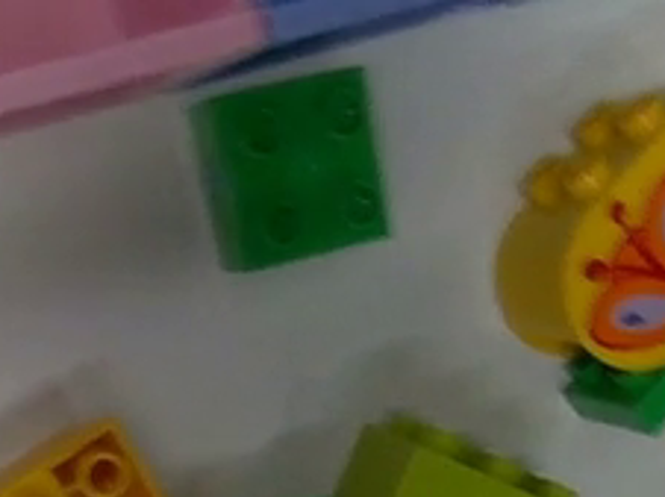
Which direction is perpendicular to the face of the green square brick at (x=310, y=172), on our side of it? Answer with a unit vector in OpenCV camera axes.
(0.37, 0.03, -0.93)
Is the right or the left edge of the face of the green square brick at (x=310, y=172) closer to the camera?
the left edge
